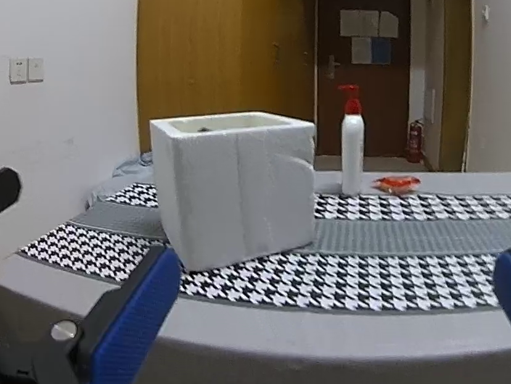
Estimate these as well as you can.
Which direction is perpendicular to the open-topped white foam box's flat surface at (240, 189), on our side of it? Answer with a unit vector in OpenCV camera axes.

x=0.42, y=0.27, z=-0.87

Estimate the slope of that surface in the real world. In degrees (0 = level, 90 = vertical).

90 deg

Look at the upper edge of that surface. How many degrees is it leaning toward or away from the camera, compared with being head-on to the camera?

16 deg toward

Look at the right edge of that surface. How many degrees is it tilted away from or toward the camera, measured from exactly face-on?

23 deg away

